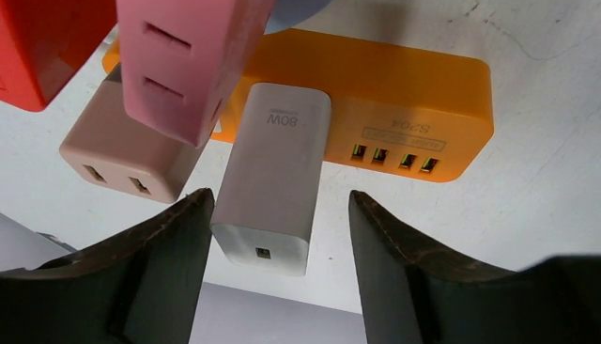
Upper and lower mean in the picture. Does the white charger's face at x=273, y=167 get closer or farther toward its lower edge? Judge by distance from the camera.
closer
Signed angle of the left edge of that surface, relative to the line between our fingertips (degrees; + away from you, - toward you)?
2
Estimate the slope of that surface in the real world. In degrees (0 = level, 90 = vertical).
85 degrees
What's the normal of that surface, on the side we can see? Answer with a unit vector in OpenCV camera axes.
x=-0.02, y=-0.43, z=-0.90
